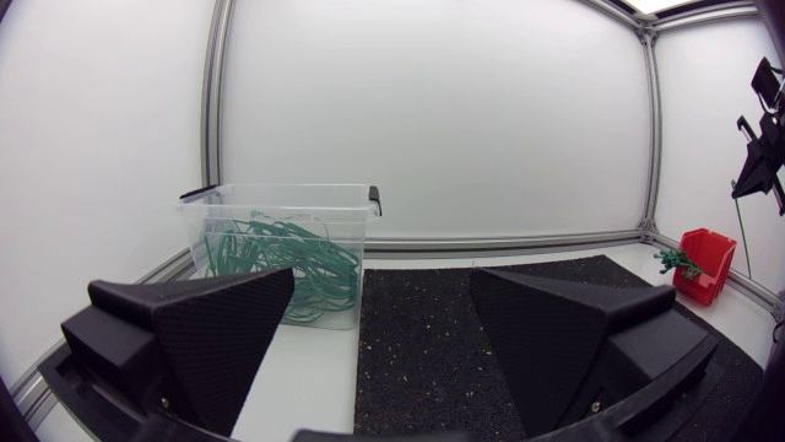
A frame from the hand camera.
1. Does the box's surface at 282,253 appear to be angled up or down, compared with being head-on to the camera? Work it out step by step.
Normal (right, down, forward): (0.04, 0.39, -0.92)
Result: down
